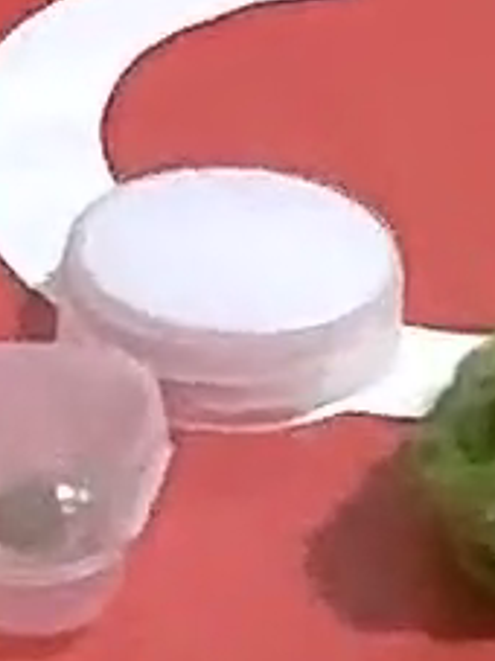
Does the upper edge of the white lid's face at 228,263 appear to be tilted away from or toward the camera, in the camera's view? away
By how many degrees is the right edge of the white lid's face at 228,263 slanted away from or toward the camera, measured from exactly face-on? 6 deg away
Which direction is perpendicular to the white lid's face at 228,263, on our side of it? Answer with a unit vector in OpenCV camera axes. x=0.07, y=-0.79, z=-0.60
